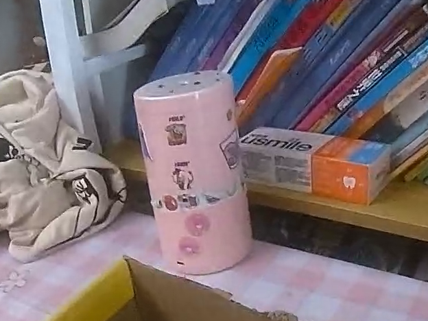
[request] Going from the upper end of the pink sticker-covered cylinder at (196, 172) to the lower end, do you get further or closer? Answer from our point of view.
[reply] further
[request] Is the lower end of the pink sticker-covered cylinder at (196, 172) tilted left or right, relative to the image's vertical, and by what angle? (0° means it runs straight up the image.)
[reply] 10 deg right
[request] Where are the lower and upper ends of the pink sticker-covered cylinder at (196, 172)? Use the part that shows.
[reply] (215, 271) and (181, 73)
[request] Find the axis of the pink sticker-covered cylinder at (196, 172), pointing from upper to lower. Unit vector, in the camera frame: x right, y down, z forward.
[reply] [0.15, 0.93, 0.34]
